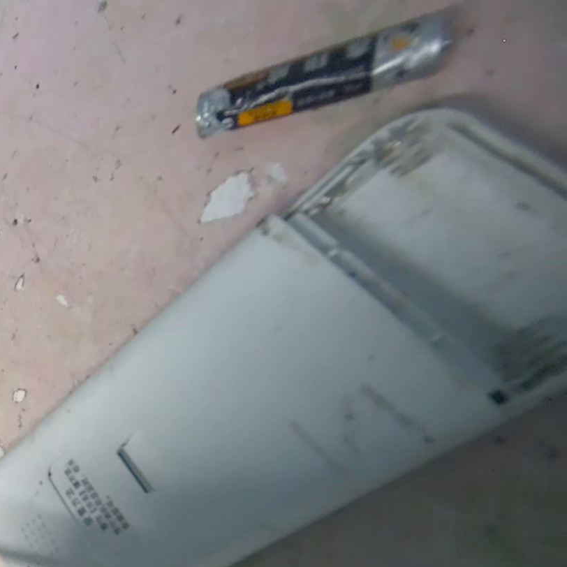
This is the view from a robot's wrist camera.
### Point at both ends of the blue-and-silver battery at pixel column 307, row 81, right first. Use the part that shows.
column 452, row 37 and column 195, row 115

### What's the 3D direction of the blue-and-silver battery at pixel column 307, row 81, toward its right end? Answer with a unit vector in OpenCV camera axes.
[1.00, -0.02, -0.05]

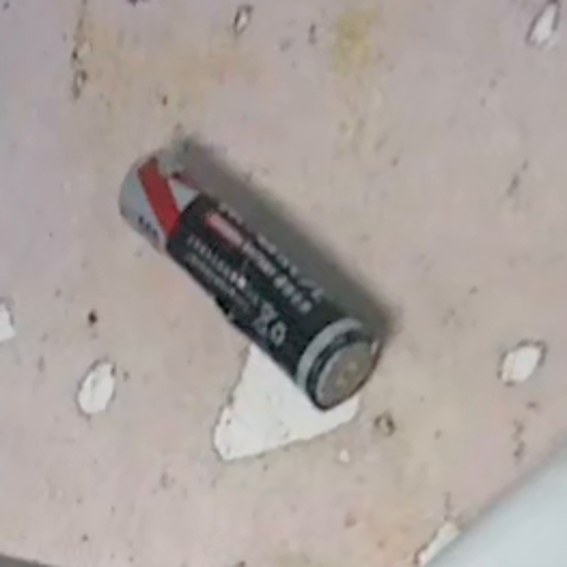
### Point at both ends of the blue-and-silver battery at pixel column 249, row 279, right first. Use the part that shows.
column 363, row 384 and column 132, row 171

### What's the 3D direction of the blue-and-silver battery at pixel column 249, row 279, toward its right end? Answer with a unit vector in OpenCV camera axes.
[0.63, 0.52, -0.58]

